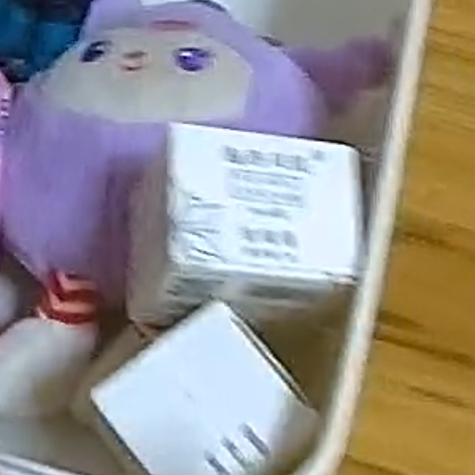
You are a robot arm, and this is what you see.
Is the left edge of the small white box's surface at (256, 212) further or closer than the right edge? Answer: Closer
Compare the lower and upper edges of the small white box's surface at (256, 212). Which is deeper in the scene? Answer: Upper
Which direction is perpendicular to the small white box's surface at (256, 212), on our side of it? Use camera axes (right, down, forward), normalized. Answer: [0.30, -0.34, -0.89]
